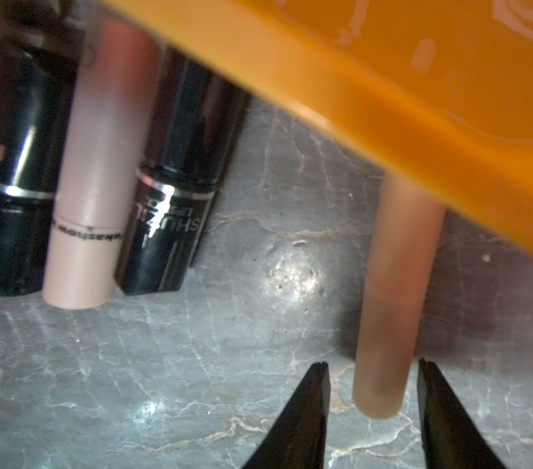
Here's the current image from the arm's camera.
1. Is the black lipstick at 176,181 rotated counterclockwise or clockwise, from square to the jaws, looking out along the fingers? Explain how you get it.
Ends: upper 210,69; lower 143,296
Axis, lower to upper (right, down, forward): [0.33, -0.87, -0.37]
Fingers: [0.33, -0.46, 0.82]
Result: CW
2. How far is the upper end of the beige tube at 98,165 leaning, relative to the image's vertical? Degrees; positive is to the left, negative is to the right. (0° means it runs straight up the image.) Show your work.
Ends: upper 125,20; lower 72,309
Result: -10
